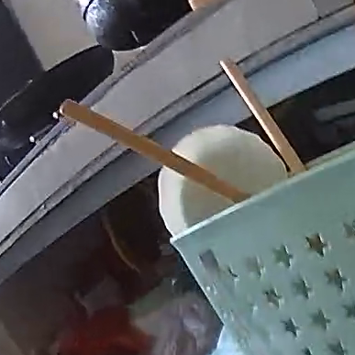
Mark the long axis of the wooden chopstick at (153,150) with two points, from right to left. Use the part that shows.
(245,200) and (61,104)

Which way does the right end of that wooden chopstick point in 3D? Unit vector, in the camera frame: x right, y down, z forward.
[0.87, 0.49, -0.08]

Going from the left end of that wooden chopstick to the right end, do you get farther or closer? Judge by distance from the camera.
Closer.

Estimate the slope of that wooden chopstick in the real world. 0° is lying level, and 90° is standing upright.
65 degrees.

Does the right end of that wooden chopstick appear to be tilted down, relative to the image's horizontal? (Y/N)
Y

